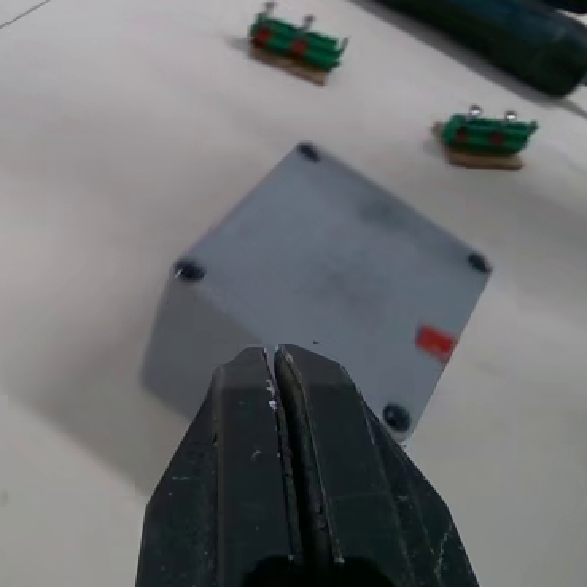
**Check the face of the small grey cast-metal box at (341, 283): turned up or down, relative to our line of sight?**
Up

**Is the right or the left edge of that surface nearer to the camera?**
Left

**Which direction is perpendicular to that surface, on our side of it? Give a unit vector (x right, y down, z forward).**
x=0.35, y=-0.59, z=-0.73

